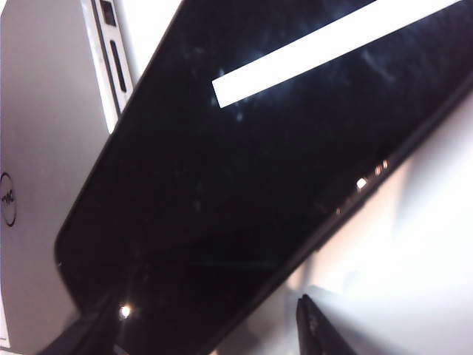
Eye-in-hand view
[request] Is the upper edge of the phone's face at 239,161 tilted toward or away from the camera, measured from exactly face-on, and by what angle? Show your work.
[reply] Normal (right, down, forward): x=-0.52, y=0.04, z=-0.85
Result: 0 deg
